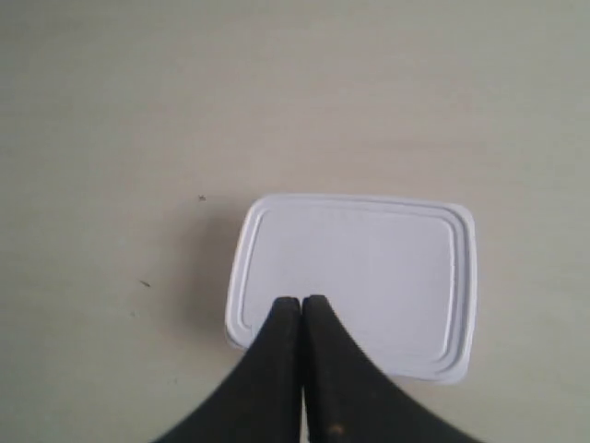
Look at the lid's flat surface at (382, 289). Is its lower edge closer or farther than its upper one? closer
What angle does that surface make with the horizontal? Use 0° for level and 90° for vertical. 2°
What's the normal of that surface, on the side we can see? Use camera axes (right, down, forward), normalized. [-0.25, -0.33, -0.91]
